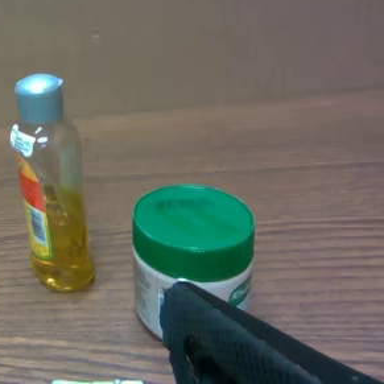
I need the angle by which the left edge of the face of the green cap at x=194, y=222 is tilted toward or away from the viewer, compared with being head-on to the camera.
6° toward
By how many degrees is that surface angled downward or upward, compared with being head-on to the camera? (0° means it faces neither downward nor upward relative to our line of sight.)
50° up
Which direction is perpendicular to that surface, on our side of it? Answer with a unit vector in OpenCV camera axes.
x=0.06, y=-0.80, z=-0.60
